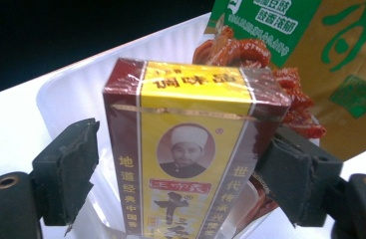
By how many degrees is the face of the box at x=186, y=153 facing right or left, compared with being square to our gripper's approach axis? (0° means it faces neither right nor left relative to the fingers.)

Left by 4 deg

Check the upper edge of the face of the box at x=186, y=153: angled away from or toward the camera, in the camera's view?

Toward the camera

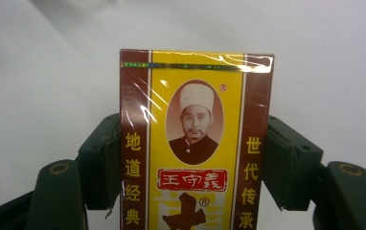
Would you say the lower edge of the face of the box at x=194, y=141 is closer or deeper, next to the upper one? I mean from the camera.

Deeper

